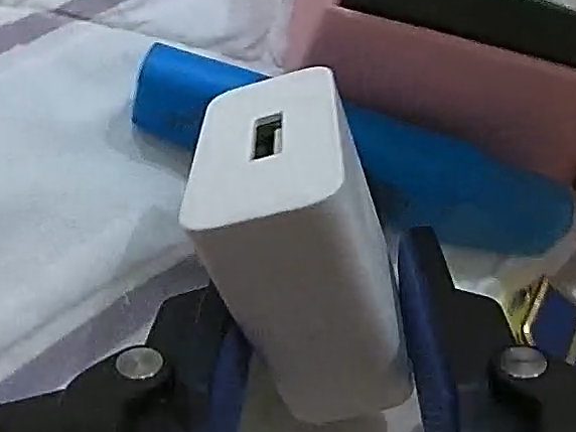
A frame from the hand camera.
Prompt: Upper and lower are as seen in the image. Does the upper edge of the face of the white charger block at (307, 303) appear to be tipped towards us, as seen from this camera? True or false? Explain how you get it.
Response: Normal (right, down, forward): [0.01, 0.63, -0.77]
Result: True.

